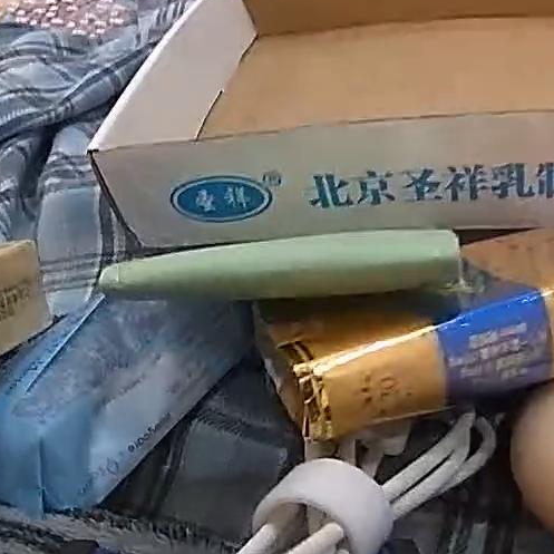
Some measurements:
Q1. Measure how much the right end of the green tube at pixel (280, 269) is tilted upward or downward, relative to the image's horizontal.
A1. Up by 4°.

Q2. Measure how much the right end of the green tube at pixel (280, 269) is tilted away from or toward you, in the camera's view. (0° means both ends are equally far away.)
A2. Toward by 12°.

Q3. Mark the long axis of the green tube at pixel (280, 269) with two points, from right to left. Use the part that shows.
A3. (461, 260) and (99, 285)

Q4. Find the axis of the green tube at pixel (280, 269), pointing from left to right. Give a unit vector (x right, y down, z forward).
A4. x=0.98, y=-0.07, z=-0.20

